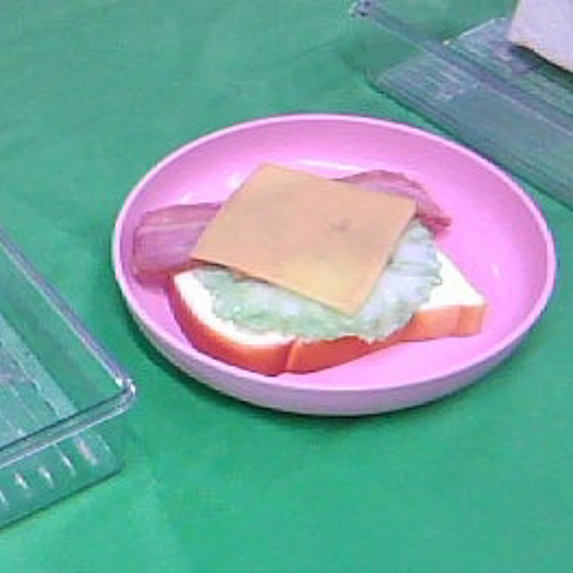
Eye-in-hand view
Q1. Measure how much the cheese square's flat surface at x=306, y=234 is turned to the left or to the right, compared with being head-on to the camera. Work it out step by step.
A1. Normal (right, down, forward): x=0.05, y=-0.74, z=-0.67
Result: 6° to the right

